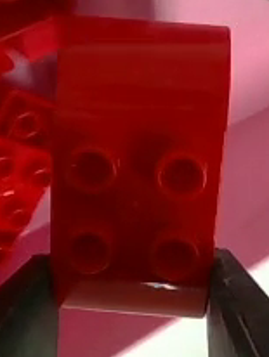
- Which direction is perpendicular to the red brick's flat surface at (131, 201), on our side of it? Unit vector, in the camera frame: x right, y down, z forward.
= x=-0.07, y=0.26, z=-0.96
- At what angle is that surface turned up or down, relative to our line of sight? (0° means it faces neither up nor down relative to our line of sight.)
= Down by 17°
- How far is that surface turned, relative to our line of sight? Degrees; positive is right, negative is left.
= -4
